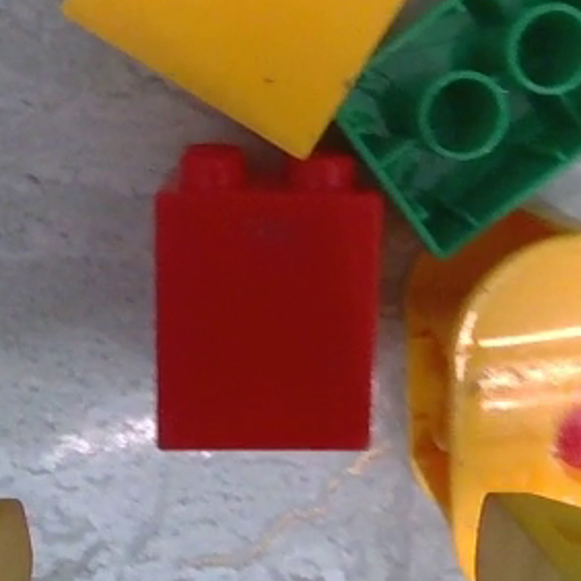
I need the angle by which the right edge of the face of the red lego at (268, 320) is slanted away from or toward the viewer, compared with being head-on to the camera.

Away by 4°.

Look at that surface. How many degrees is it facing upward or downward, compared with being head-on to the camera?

Down by 18°.

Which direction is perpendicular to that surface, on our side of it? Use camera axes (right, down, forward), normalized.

(0.09, 0.28, -0.96)

